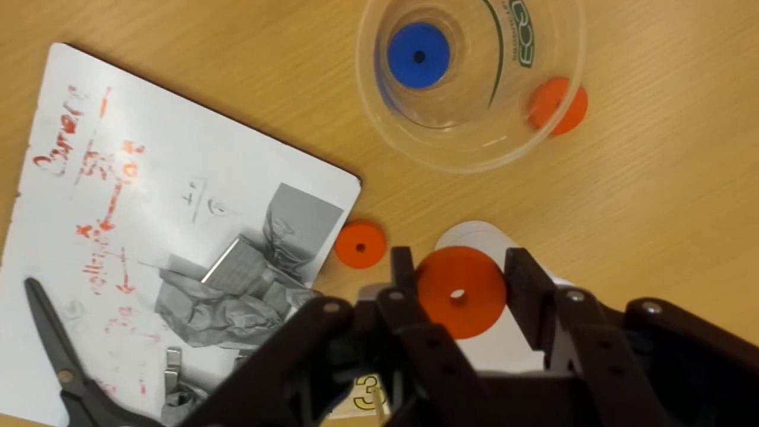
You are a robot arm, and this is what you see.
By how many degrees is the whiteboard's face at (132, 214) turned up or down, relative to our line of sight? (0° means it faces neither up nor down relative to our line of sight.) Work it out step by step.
Normal (right, down, forward): [0.06, 0.35, -0.94]
Result: Down by 23 deg.

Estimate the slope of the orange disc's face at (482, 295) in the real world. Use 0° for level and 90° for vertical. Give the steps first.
Normal (right, down, forward): [0.02, 0.13, -0.99]
Up: [0.09, 0.37, -0.93]
Result: 15 deg.

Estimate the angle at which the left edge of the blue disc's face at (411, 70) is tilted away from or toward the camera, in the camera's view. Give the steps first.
Normal (right, down, forward): [0.04, 0.38, -0.92]
Result: Toward by 6 deg.

